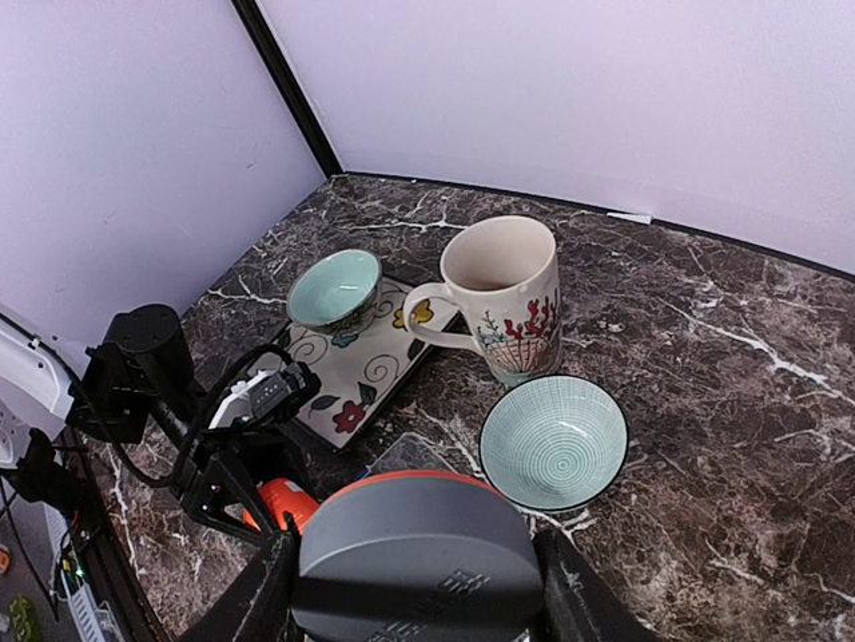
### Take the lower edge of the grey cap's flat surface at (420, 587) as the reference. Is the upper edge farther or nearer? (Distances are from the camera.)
Nearer.

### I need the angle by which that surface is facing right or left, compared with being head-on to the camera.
Right by 3°.

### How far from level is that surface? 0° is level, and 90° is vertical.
62°.

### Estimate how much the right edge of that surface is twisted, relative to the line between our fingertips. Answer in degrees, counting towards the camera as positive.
-2

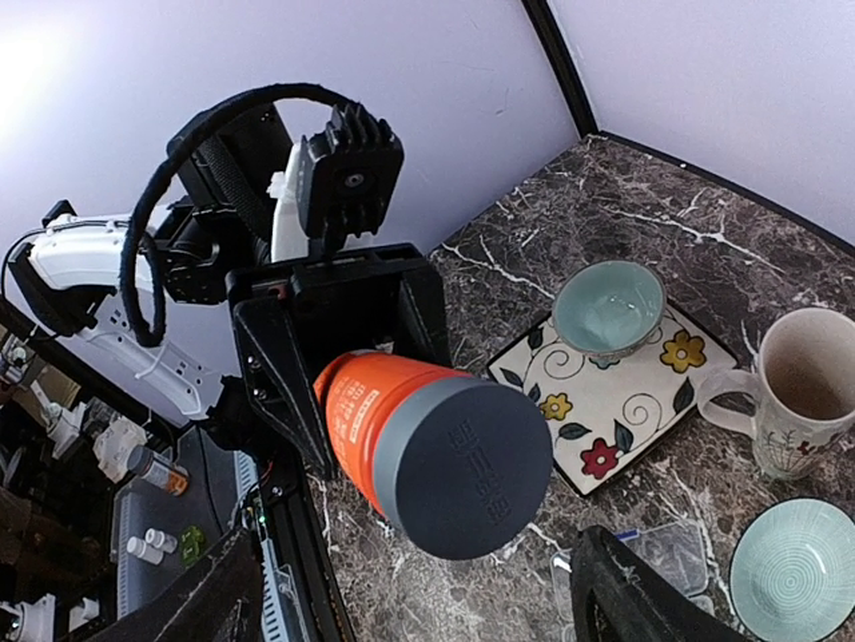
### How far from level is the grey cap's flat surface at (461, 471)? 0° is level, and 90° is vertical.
68°.

